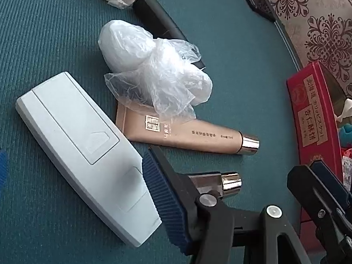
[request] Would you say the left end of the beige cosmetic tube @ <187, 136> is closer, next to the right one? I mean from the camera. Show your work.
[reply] Ends: left <113, 125>; right <259, 144>
Axis, right to left (right, down, forward): [-0.86, -0.13, -0.49]
Result: Yes
